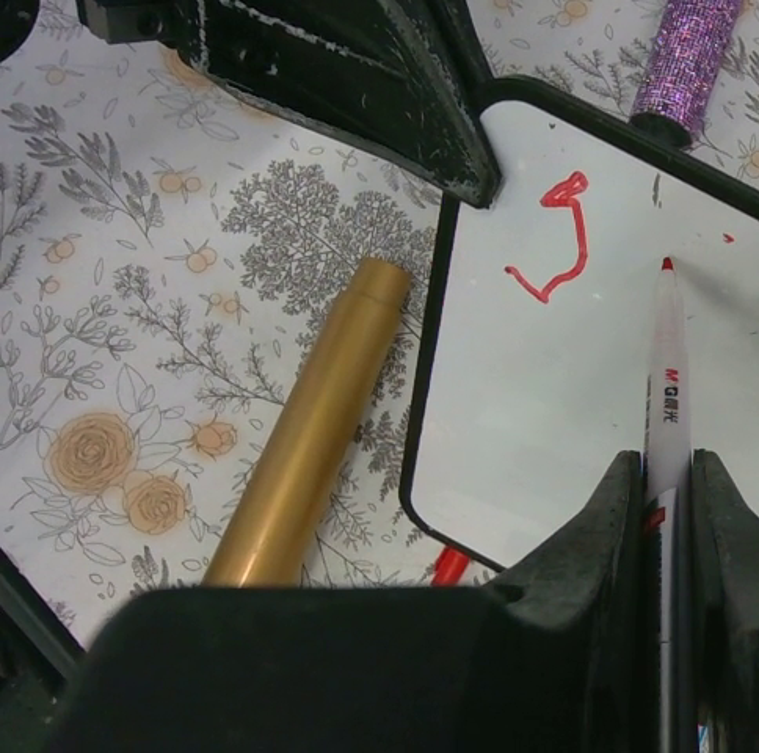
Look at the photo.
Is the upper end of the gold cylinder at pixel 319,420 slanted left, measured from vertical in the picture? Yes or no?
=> no
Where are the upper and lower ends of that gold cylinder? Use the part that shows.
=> 388,263 and 244,593
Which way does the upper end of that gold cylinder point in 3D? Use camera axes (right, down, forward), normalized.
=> [0.36, -0.92, 0.13]
